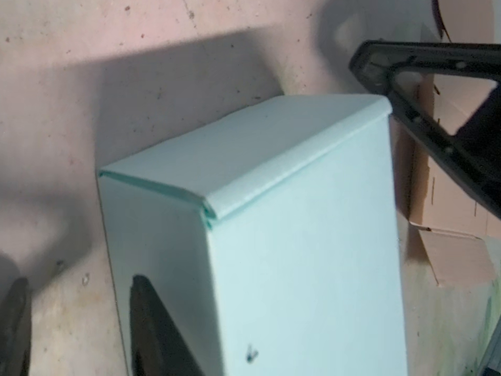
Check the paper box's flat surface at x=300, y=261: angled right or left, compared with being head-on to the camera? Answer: Right.
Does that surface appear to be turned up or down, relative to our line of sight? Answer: Down.
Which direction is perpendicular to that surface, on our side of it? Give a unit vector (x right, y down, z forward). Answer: x=0.84, y=0.19, z=-0.51
